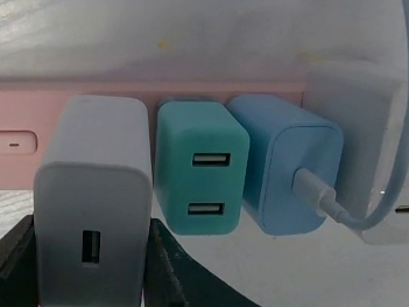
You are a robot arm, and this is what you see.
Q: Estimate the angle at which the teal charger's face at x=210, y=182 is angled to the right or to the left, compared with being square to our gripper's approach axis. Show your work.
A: Normal (right, down, forward): [0.19, 0.32, -0.93]
Fingers: [-0.11, -0.74, 0.66]
Result: 1 degree right
